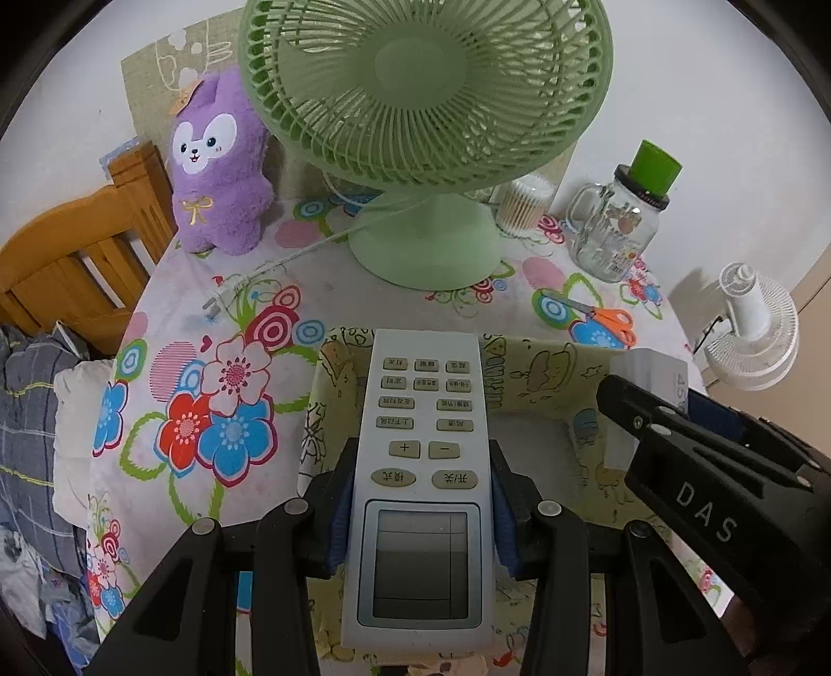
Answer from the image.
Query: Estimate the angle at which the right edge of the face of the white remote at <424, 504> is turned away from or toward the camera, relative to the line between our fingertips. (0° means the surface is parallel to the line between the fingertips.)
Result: Away by 2°.
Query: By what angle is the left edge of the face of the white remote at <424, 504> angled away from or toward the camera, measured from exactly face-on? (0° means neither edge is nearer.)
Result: Toward by 3°.
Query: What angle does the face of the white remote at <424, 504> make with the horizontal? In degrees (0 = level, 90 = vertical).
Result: 9°.
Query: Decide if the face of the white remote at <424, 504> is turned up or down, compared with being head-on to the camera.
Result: Up.
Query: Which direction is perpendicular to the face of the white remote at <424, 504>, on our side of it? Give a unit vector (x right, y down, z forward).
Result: [0.03, -0.67, -0.74]
